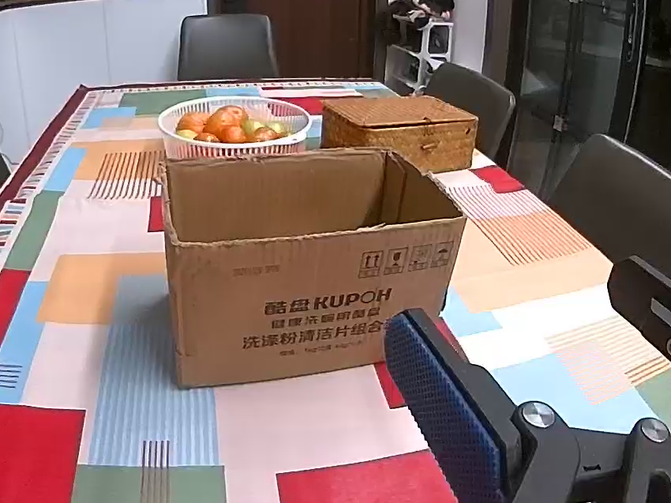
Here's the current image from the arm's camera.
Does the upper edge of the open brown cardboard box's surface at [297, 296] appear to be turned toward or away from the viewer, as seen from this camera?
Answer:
Toward
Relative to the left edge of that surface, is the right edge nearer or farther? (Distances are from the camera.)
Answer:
Farther
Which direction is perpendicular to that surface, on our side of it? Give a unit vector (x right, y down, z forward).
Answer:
(0.32, 0.56, -0.77)
